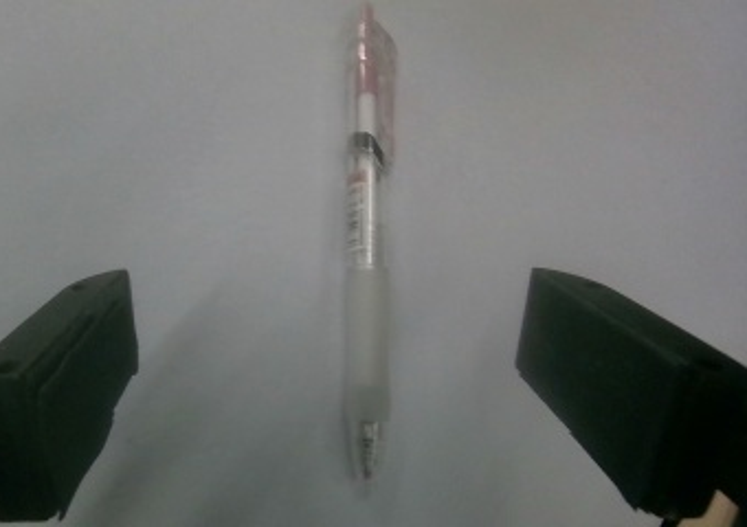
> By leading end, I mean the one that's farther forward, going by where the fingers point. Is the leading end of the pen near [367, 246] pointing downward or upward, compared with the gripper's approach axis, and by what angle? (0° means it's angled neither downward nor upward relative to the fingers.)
up by 55°
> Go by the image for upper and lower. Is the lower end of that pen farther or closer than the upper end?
closer
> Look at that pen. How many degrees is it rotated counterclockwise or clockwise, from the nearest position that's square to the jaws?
CW by 5°
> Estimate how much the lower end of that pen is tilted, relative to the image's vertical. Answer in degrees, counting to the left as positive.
1
